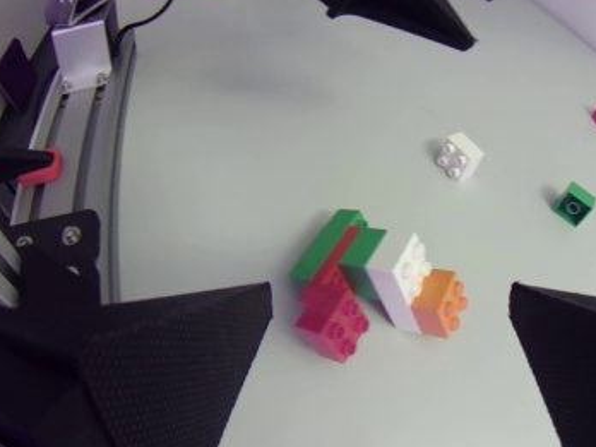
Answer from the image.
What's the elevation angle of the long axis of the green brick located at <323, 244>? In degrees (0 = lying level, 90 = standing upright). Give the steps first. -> Ends: upper <352, 206>; lower <294, 282>
Axis, lower to upper (right, down, forward): x=0.58, y=-0.68, z=0.44
Up: x=0.04, y=-0.58, z=-0.81
Result: 4°
